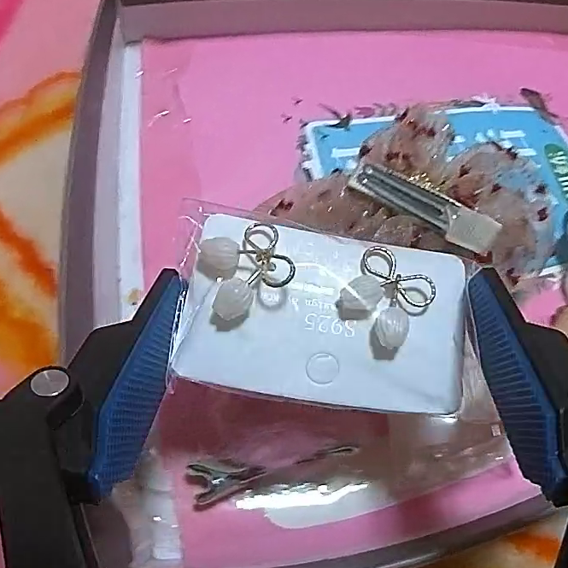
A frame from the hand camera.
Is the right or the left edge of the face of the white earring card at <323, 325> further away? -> The right edge.
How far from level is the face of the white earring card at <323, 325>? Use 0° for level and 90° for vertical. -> 6 degrees.
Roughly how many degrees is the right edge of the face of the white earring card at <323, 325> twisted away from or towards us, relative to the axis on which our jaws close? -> 7 degrees away from us.
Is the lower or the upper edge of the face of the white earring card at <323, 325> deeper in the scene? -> The upper edge.
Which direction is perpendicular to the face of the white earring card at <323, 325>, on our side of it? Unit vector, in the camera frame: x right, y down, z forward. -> x=0.07, y=-0.31, z=-0.95
